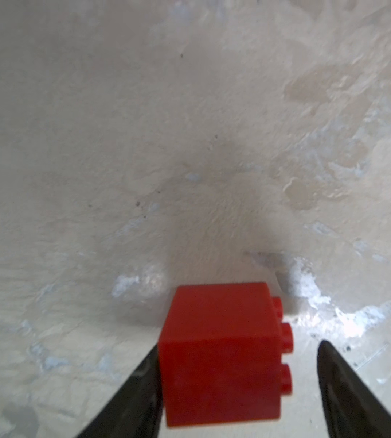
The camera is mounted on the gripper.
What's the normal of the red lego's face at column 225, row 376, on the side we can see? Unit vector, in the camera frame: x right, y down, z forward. (-0.14, 0.18, -0.97)
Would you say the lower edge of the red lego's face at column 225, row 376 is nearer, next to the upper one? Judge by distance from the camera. no
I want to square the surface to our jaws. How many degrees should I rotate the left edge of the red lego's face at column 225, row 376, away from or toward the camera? turn it away from the camera by 2 degrees
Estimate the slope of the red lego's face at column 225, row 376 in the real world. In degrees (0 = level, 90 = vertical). 4 degrees
